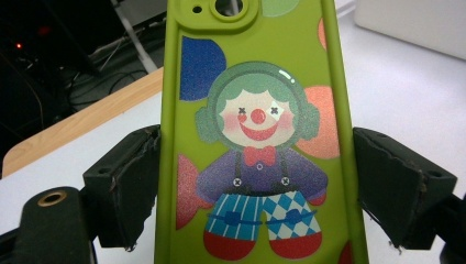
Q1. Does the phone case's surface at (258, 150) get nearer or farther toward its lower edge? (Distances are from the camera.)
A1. Nearer.

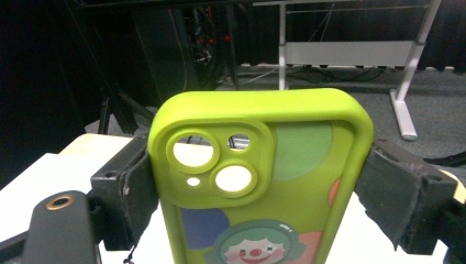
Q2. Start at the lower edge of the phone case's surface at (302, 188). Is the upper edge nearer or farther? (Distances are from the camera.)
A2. Nearer.

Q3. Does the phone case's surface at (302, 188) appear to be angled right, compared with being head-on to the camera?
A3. Yes.

